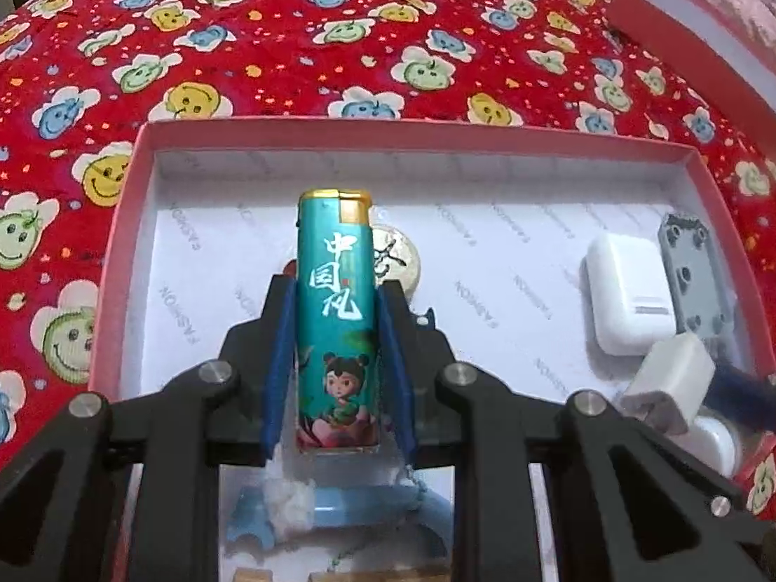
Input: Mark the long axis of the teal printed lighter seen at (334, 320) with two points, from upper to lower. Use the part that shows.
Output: (329, 189) and (340, 450)
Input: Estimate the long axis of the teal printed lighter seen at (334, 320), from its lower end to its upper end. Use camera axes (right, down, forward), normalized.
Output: x=-0.09, y=-0.96, z=0.25
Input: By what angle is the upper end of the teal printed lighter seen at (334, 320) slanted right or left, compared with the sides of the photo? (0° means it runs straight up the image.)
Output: left by 2 degrees
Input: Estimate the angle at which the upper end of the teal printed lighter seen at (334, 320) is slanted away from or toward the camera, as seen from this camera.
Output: away by 12 degrees
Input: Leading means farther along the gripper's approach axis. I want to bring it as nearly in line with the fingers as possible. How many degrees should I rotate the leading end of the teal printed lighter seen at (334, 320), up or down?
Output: turn it down by 45 degrees
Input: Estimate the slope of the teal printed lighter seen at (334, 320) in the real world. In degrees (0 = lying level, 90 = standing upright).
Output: 13 degrees
